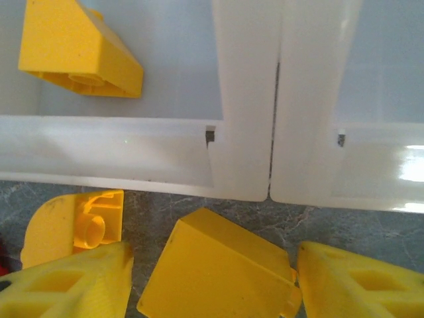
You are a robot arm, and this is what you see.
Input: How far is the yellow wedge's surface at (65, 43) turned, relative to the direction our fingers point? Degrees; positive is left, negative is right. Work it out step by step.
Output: Normal (right, down, forward): (-0.18, -0.03, -0.98)
Fingers: (0.01, -0.44, 0.90)
Result: 11
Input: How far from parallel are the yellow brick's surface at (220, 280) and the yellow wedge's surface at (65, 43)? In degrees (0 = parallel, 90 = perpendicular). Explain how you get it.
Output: Normal (right, down, forward): (-0.22, -0.14, -0.97)
Other normal: (-0.18, -0.03, -0.98)
Result: 7 degrees
